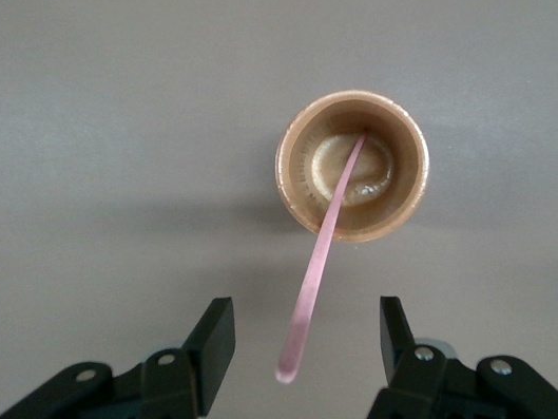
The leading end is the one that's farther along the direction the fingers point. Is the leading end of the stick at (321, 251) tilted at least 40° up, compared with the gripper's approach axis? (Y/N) N
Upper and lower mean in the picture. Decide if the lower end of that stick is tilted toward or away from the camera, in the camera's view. toward the camera
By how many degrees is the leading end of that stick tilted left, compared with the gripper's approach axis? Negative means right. -12
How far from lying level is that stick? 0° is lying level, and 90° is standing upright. 60°
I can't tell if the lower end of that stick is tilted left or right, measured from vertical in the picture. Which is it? left
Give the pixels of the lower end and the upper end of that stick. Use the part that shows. (281, 383) and (358, 133)
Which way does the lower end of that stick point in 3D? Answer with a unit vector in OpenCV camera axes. [-0.29, 0.57, -0.77]
